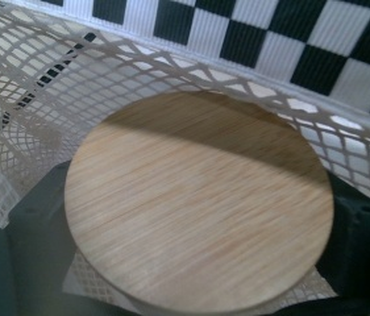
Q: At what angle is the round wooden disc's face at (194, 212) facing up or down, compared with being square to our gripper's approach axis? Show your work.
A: Normal (right, down, forward): [0.09, -0.41, -0.91]
Fingers: [-0.09, -0.31, 0.95]
Result: up by 42°
